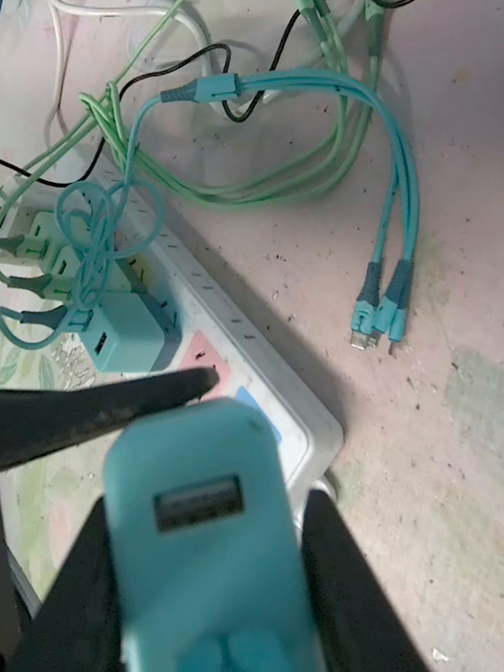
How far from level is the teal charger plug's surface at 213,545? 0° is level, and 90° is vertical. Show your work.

Normal (right, down, forward): x=0.15, y=-0.05, z=-0.99
Up: x=-0.66, y=0.01, z=-0.76
Result: 50 degrees.

